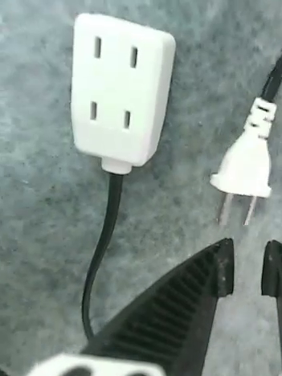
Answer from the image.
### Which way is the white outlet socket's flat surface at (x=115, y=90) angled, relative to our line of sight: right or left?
left

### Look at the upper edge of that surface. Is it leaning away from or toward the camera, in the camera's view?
toward the camera

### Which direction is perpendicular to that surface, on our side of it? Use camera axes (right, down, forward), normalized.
x=-0.29, y=0.38, z=-0.88

